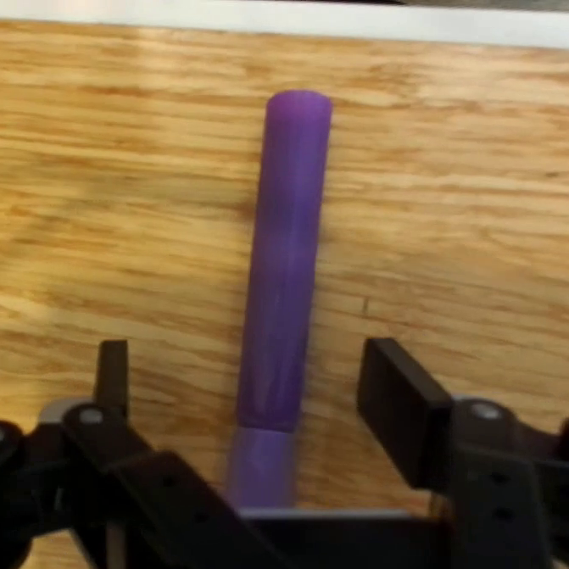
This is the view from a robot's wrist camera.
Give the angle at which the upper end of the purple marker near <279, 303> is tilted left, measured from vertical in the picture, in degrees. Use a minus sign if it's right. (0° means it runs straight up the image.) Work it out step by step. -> Ends: upper <299, 91>; lower <260, 511>
Result: -5
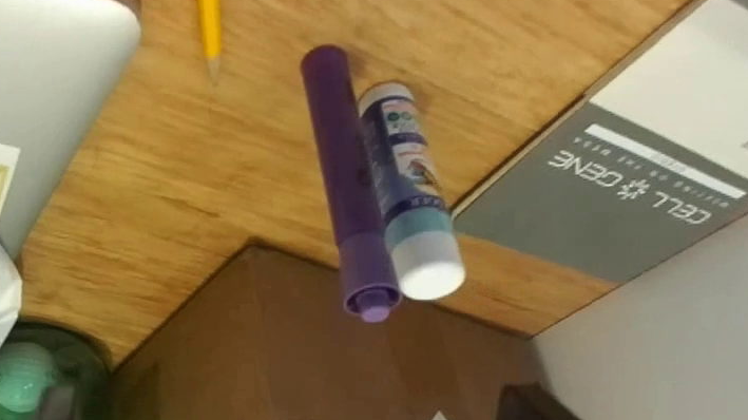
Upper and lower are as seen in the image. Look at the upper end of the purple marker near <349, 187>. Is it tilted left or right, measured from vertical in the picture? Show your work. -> Ends: upper <319, 47>; lower <377, 322>
Result: Left
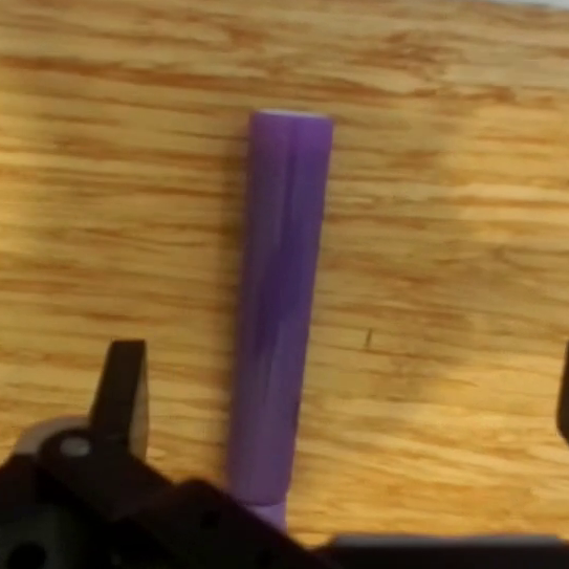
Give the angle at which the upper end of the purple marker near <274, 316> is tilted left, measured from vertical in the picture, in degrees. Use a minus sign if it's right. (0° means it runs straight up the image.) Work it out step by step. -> Ends: upper <295, 112>; lower <252, 525>
Result: -6
